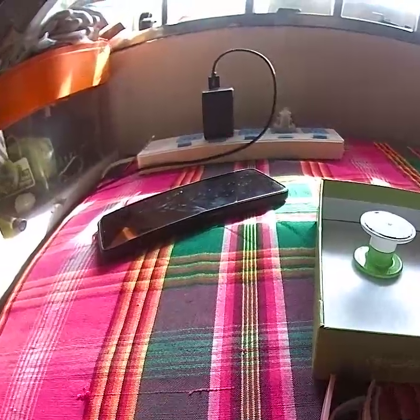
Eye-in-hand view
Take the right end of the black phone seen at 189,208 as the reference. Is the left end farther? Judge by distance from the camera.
no

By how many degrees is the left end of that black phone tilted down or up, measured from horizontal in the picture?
down by 18 deg

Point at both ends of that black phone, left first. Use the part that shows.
97,244 and 286,183

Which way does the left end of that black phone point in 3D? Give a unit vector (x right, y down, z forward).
x=-0.93, y=0.26, z=-0.25

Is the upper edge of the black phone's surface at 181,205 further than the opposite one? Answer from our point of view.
yes

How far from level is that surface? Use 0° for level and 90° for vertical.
1 deg

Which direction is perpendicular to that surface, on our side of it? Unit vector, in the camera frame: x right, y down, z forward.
x=-0.14, y=-0.89, z=-0.44

